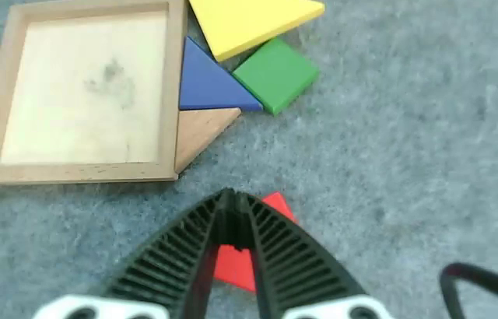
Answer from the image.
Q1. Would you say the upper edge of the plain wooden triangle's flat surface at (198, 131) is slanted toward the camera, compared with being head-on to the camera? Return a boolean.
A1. false

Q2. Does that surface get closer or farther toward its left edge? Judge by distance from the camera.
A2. farther

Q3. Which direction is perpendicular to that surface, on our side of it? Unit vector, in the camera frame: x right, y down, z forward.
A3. x=-0.15, y=-0.21, z=-0.97

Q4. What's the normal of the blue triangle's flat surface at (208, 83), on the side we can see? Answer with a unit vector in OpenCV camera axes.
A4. x=-0.18, y=-0.26, z=-0.95

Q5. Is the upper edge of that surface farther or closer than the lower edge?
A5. farther

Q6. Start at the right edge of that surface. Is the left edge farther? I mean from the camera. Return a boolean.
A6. true

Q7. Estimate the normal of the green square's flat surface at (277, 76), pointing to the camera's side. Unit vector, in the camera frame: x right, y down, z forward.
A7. x=-0.15, y=-0.24, z=-0.96

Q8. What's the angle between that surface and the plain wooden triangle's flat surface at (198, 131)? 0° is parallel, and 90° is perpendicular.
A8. 2°

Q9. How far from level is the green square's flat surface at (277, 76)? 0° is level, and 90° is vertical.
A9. 1°

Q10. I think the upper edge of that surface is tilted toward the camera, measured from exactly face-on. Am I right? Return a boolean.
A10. false

